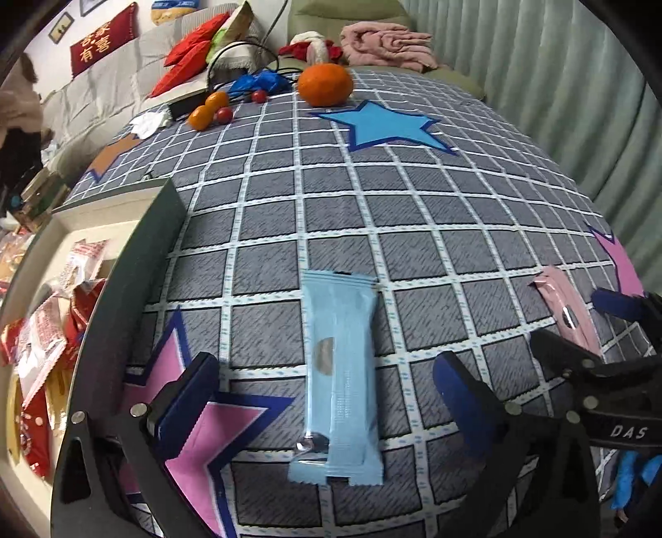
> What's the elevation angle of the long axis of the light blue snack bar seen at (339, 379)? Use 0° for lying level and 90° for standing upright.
1°.
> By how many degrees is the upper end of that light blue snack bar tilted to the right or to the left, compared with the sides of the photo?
0°.
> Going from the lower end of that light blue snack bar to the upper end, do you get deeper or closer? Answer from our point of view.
Deeper.
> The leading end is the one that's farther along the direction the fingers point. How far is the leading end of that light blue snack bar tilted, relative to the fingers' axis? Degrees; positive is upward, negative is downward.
41
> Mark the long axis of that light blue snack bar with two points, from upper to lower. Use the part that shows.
(339, 270) and (338, 486)
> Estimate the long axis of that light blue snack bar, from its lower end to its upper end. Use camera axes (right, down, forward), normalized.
[0.01, -0.81, 0.59]
